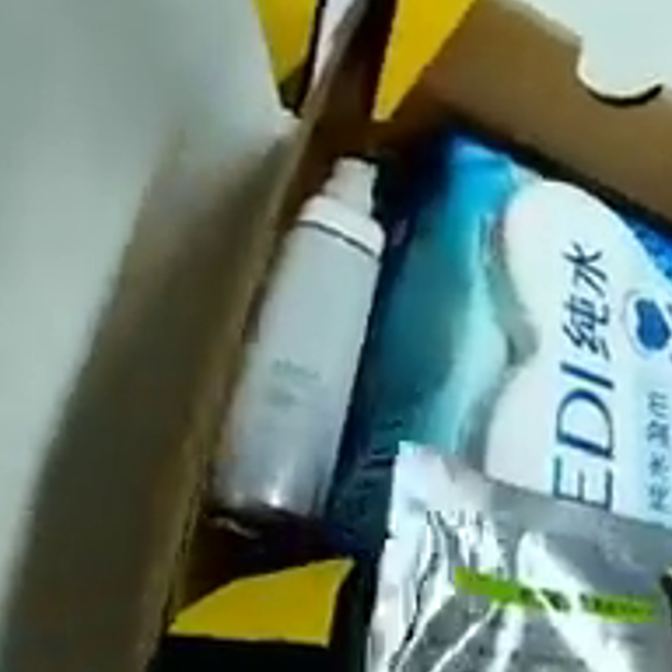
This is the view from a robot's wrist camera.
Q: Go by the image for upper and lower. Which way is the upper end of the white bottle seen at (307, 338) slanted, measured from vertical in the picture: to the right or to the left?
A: To the right.
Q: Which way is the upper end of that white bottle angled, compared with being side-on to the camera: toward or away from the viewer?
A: Away from the viewer.
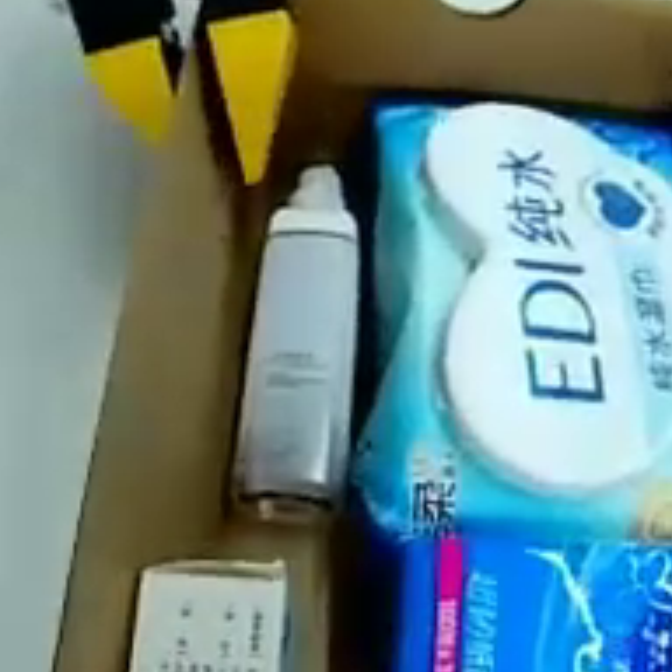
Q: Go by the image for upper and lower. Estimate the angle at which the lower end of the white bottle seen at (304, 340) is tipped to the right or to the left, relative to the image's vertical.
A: 5 degrees to the left.
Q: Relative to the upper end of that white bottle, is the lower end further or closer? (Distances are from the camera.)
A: Closer.
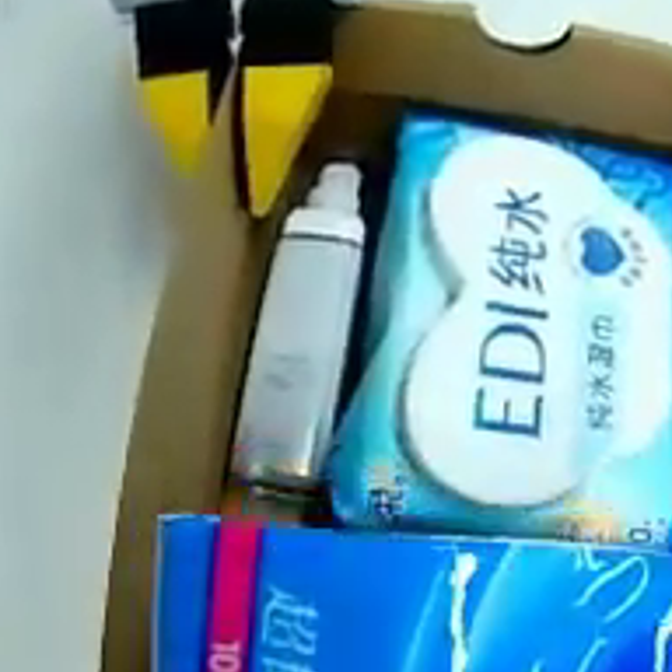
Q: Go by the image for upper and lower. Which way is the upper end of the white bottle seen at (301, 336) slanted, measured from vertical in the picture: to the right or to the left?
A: To the right.
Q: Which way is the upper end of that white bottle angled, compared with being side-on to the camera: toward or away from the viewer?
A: Away from the viewer.
